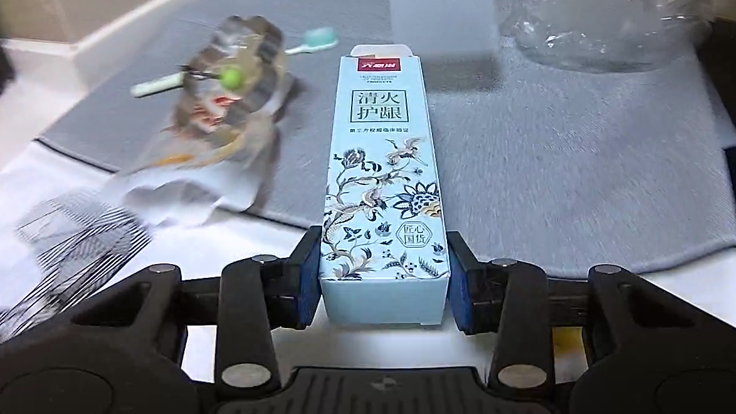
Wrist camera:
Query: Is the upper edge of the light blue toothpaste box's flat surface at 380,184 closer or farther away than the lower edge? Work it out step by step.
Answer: Normal (right, down, forward): x=-0.06, y=-0.66, z=-0.75
Result: farther away
